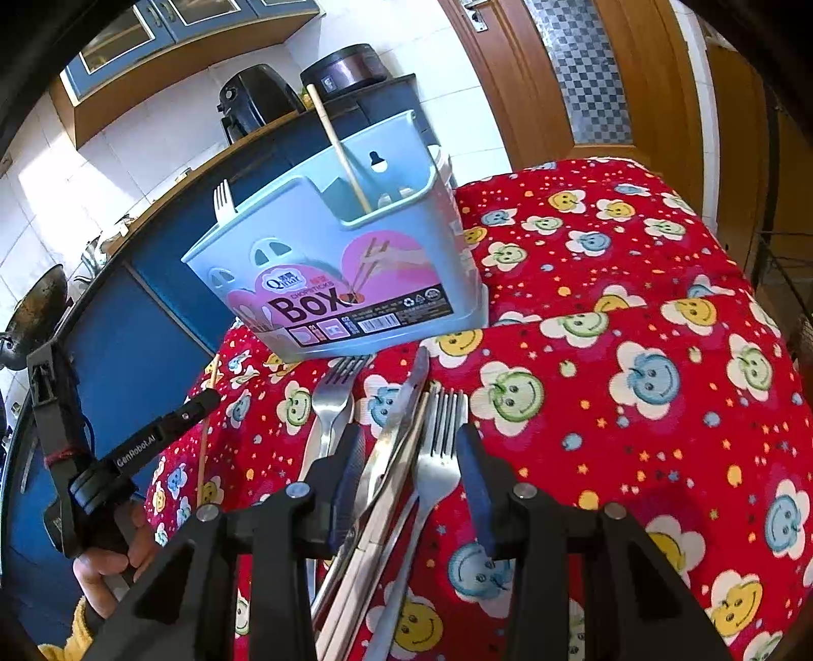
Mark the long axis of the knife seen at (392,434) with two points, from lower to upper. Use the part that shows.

(354,519) and (429,348)

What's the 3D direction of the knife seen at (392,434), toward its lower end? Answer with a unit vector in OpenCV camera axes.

(-0.38, 0.79, -0.49)

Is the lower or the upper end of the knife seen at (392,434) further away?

Upper.

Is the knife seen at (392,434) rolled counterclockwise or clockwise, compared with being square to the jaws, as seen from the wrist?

Clockwise.

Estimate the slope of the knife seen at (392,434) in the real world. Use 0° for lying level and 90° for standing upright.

5 degrees.

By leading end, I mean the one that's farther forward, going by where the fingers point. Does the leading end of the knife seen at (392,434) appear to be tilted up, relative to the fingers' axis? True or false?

True.

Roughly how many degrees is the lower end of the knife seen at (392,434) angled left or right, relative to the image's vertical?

Left by 24 degrees.

